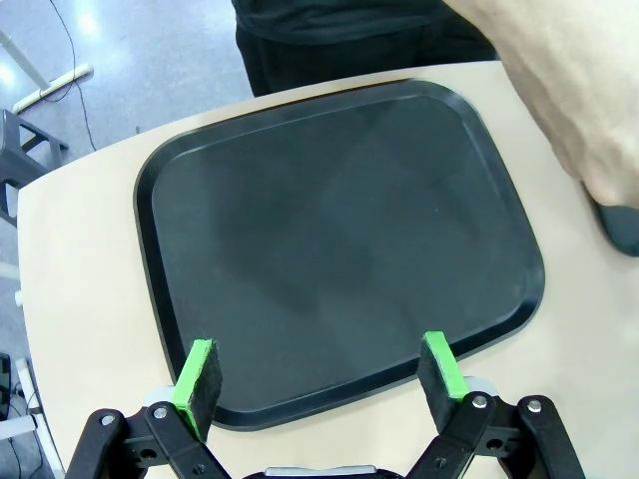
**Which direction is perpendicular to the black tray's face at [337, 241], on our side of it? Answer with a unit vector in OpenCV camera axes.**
(0.05, -0.24, -0.97)

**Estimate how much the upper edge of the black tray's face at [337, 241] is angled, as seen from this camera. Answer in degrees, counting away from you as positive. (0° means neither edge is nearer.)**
14

